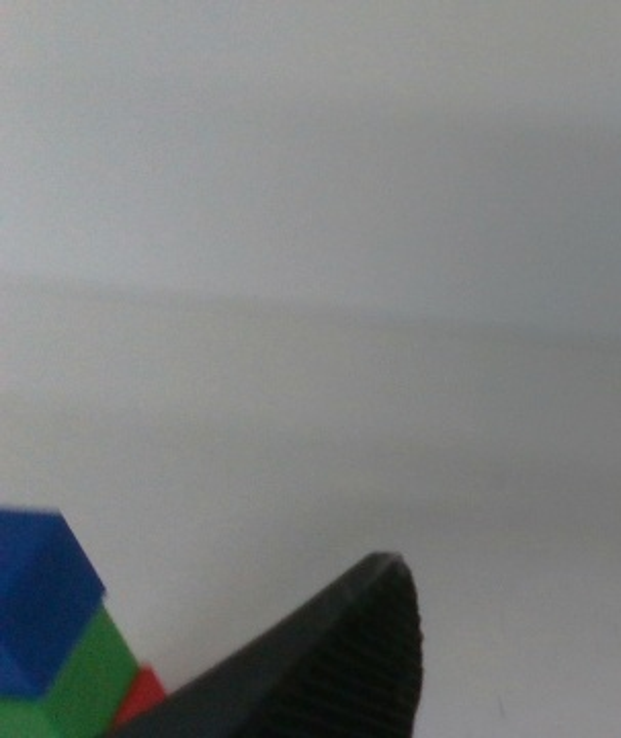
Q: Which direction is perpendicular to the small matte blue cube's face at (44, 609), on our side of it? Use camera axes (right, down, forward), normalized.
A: (0.90, 0.10, -0.41)
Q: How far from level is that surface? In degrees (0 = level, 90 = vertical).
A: 89 degrees
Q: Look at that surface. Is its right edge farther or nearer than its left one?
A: Farther
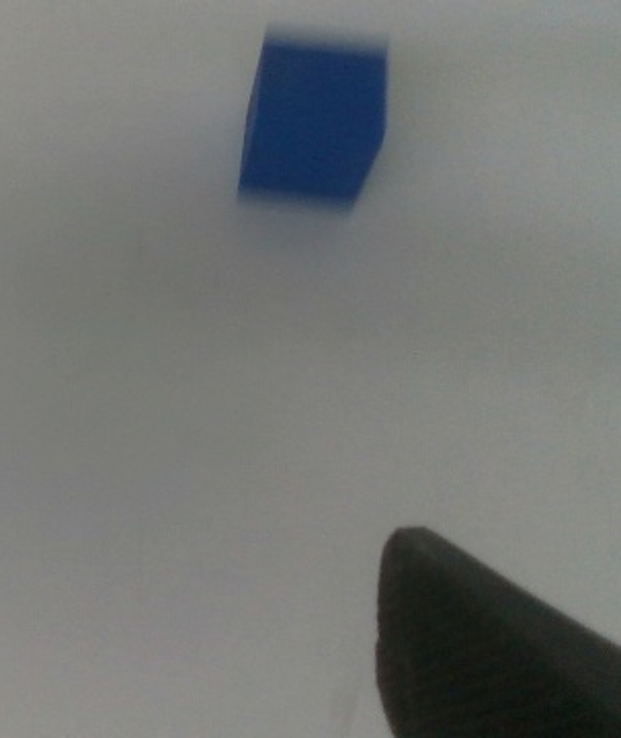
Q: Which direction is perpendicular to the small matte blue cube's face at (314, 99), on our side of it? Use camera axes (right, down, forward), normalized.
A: (0.21, -0.45, -0.87)
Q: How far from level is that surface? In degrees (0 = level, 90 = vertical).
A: 1 degree
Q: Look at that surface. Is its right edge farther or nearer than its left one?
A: Farther
